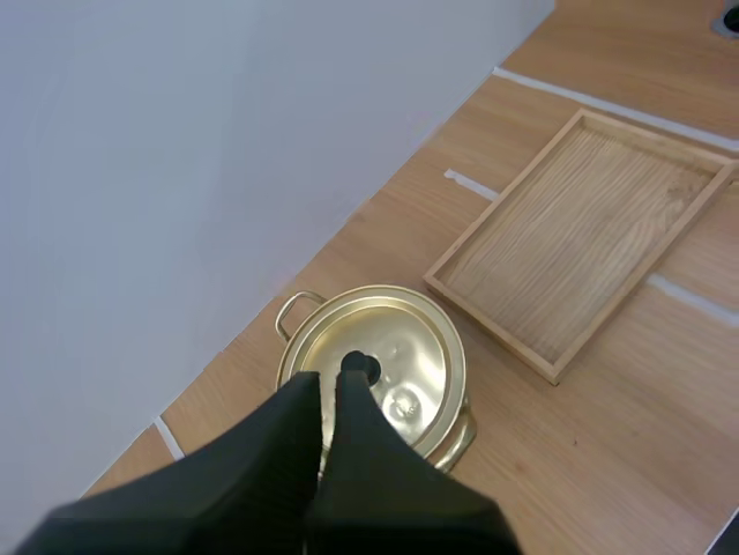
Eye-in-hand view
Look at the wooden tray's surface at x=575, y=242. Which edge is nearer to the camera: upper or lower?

lower

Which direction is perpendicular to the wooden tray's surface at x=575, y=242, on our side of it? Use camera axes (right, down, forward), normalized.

x=-0.36, y=-0.46, z=-0.81

